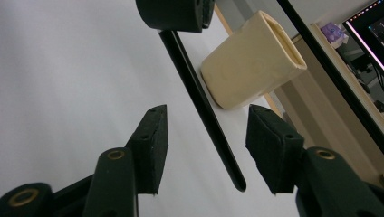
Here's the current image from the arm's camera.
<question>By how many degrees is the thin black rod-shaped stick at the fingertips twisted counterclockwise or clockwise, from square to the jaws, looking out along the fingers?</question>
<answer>26 deg CCW</answer>
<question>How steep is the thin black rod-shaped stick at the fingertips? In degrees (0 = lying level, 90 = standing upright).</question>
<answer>19 deg</answer>
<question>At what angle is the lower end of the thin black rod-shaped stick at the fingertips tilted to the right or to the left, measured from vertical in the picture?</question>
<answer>26 deg right</answer>
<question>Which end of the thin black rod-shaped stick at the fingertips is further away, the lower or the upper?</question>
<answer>Lower</answer>
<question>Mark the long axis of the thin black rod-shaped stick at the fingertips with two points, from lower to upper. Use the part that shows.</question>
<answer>(x=243, y=191) and (x=165, y=29)</answer>
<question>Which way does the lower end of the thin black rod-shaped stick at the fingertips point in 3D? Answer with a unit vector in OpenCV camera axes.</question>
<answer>(0.42, 0.84, 0.33)</answer>
